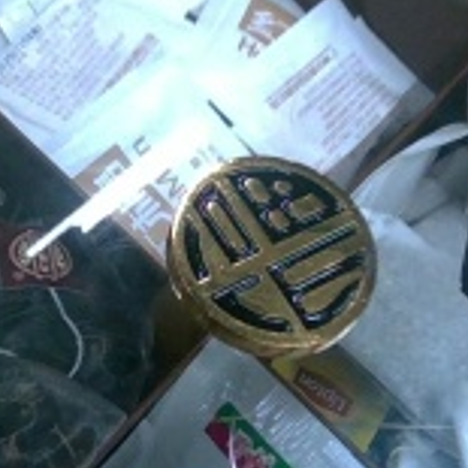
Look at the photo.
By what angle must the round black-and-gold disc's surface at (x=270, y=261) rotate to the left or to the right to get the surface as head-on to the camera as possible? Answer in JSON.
{"turn": "left", "degrees": 14}

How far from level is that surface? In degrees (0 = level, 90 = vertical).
2°

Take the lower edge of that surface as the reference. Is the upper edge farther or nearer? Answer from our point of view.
farther

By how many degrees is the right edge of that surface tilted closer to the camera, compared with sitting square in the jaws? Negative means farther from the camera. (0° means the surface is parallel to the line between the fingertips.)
-4

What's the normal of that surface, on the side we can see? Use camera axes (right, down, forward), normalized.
[0.18, -0.44, -0.88]

